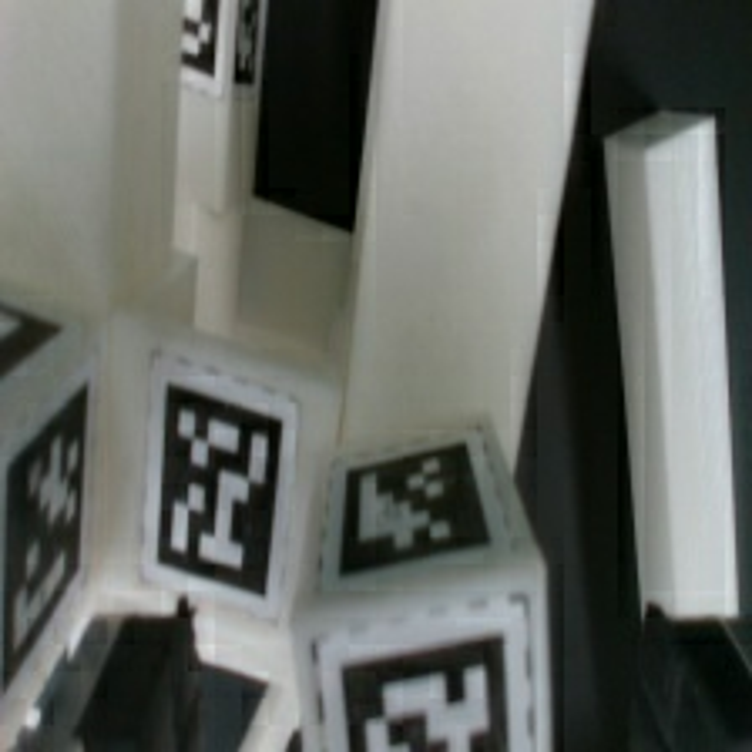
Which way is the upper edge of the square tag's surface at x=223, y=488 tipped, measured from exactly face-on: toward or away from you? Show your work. Normal (right, down, forward): [0.01, 0.27, -0.96]
Result: toward
